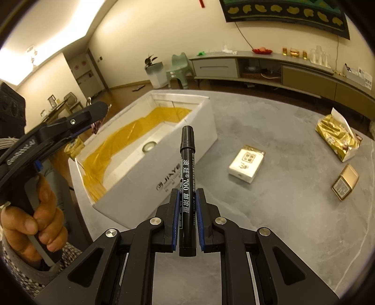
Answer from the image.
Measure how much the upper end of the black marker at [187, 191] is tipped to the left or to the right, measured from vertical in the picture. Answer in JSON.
{"direction": "none", "degrees": 0}
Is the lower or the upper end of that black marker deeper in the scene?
upper
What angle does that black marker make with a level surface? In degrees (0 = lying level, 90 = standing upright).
8 degrees
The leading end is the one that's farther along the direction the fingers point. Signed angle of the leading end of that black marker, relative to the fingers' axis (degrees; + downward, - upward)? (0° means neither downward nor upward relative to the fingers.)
-39
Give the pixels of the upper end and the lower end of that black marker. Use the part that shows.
[187, 125] and [187, 256]
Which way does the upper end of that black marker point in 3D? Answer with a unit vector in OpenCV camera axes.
[0.00, -0.80, 0.60]
